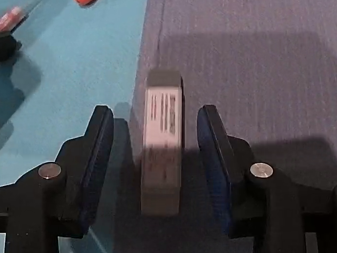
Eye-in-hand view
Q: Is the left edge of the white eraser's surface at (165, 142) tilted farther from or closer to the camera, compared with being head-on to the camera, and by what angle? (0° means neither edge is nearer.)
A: farther by 7°
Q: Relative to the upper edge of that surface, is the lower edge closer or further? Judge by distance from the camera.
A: closer
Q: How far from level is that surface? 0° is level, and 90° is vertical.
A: 3°
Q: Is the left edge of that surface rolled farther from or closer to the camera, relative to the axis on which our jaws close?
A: farther
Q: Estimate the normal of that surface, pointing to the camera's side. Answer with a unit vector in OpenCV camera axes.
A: [-0.12, -0.19, -0.97]
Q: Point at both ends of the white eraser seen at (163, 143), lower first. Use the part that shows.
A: (161, 215) and (165, 70)
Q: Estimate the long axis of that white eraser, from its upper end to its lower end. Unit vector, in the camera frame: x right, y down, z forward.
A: [-0.02, 0.98, -0.17]
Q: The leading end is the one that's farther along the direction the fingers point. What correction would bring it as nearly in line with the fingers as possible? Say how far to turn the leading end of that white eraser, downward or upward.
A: turn it down by 48°
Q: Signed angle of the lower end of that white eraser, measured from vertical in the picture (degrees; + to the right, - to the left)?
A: -2
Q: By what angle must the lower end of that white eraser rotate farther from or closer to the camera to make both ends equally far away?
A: turn it farther from the camera by 7°
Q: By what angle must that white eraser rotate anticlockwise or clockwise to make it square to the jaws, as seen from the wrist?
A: turn it anticlockwise by 3°
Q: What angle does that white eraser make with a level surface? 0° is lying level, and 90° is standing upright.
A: 4°
